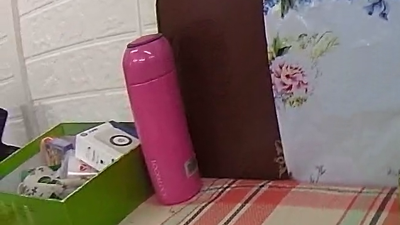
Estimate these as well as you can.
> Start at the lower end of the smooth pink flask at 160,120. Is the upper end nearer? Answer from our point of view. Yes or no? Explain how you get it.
Ends: upper 143,36; lower 183,202
Axis, lower to upper (right, down, forward): [-0.23, -0.92, -0.31]
Result: Yes.
